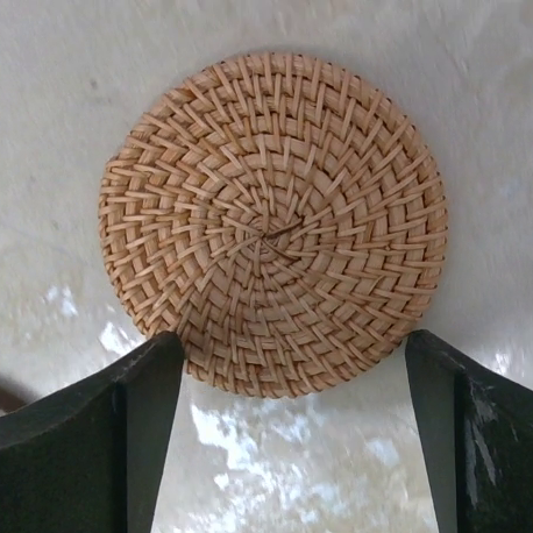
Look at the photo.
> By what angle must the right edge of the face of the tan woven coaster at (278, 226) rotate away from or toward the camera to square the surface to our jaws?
turn it 5° away from the camera
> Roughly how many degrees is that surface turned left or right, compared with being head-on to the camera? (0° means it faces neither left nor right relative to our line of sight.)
7° left
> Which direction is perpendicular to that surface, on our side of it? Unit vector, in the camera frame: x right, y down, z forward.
[-0.15, 0.15, -0.98]
